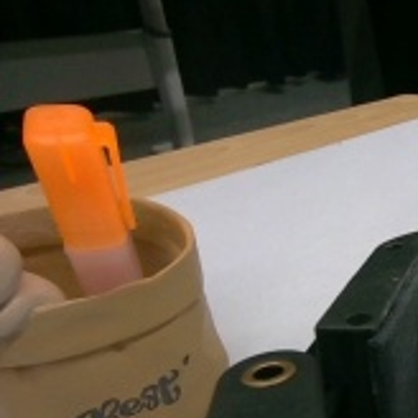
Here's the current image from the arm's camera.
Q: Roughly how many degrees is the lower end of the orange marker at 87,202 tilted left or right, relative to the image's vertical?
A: Right by 16°.
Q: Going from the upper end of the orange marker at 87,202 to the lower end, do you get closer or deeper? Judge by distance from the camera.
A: Deeper.
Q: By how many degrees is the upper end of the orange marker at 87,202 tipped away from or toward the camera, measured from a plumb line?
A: 0°.
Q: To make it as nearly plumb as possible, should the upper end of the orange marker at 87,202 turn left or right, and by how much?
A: Turn it left by 5°.
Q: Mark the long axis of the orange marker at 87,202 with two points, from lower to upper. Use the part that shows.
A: 112,291 and 60,105
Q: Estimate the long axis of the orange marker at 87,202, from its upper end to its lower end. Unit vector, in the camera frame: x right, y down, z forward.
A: (0.08, 0.89, 0.45)
